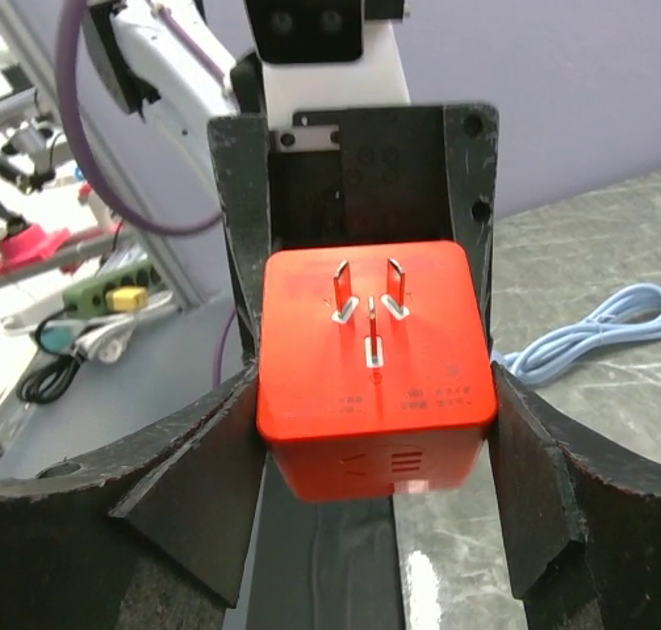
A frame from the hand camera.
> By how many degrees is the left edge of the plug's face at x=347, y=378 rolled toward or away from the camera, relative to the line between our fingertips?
0 deg
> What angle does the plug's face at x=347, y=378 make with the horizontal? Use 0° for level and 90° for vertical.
27 deg
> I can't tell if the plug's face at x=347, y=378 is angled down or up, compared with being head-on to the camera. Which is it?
up
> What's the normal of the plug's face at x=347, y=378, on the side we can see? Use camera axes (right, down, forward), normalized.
[-0.11, -0.54, -0.84]
